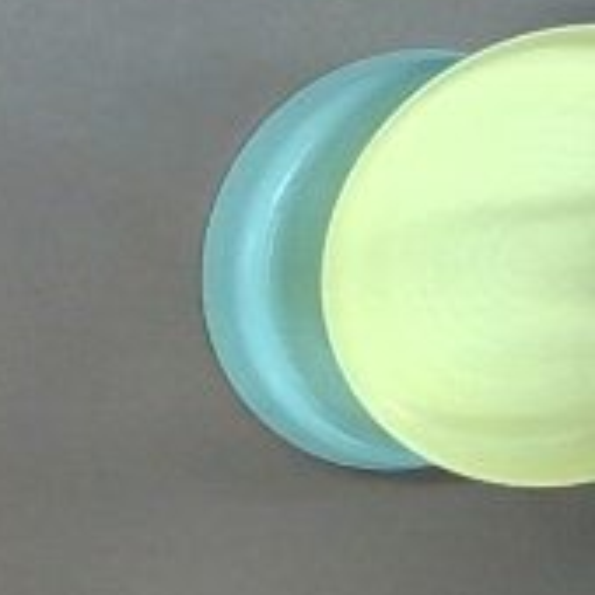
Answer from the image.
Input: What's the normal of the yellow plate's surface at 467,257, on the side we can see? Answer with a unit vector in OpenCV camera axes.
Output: [0.32, 0.08, -0.94]
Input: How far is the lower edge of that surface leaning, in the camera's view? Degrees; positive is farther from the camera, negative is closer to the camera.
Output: 3
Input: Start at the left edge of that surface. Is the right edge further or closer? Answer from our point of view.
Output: further
